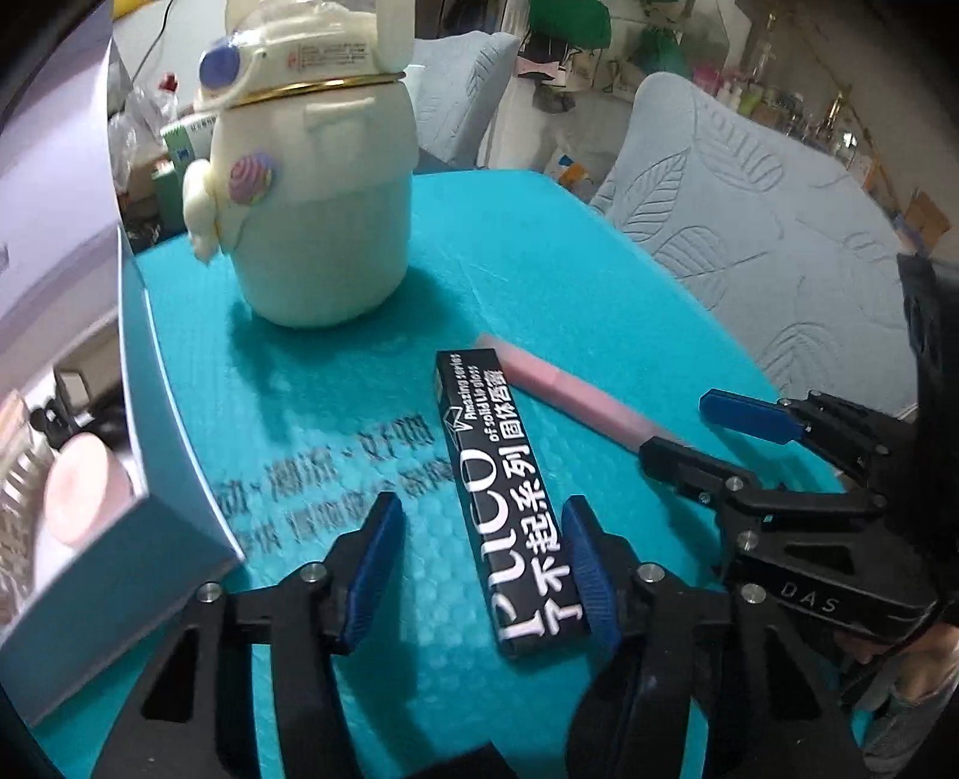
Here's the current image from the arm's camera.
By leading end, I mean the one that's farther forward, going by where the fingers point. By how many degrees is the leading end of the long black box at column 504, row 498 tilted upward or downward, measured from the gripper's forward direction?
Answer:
40° up.
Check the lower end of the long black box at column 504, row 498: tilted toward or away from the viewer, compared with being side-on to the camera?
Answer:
Toward.
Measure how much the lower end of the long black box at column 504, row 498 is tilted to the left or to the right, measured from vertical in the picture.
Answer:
16° right.
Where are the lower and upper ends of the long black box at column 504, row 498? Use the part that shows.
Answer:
column 547, row 648 and column 460, row 346
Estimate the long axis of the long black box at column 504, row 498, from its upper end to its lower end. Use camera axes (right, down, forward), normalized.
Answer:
(0.24, 0.78, -0.58)
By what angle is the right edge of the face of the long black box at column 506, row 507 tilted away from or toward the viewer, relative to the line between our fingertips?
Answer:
6° away.
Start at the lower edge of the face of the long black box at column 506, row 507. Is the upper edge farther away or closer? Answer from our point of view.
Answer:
Farther away.
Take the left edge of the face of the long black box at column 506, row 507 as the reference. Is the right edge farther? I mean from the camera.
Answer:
Yep.
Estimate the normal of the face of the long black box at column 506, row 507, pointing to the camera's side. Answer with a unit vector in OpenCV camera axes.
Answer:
(0.12, -0.62, -0.78)
